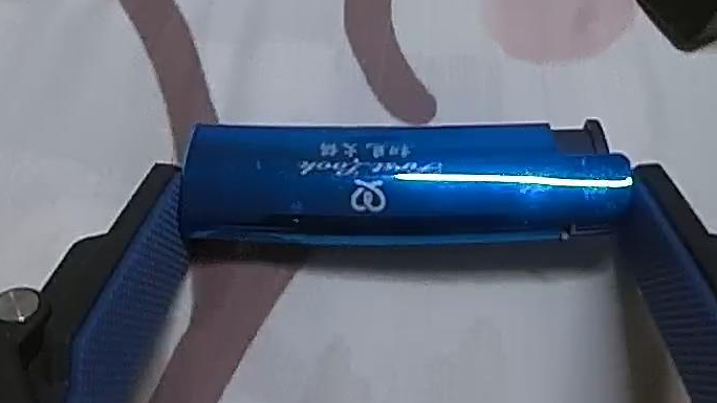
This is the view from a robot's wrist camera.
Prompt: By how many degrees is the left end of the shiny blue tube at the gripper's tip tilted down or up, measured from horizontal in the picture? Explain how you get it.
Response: Ends: left (181, 178); right (632, 183)
Result: 1° up

